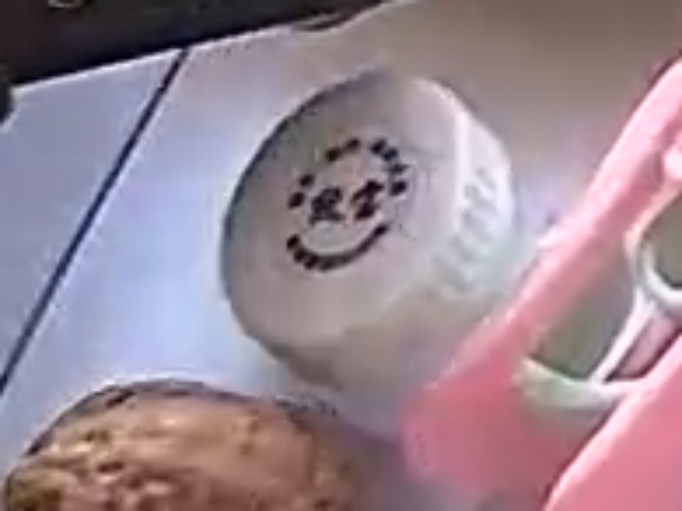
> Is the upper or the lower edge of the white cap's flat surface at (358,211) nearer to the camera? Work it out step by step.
Normal (right, down, forward): [-0.55, -0.46, -0.70]
Result: Lower.
